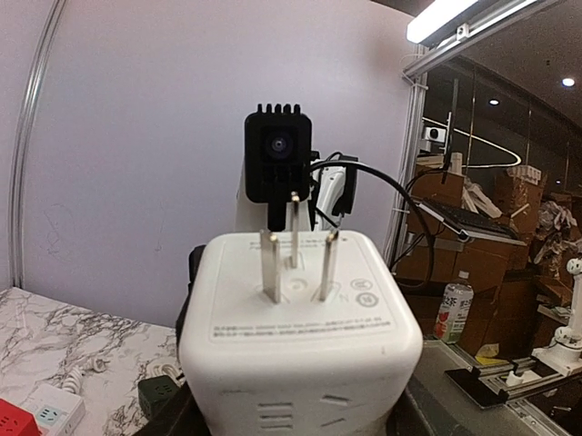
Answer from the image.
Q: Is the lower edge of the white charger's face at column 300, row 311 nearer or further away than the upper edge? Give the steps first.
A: Normal (right, down, forward): x=0.00, y=-0.86, z=-0.52
Result: nearer
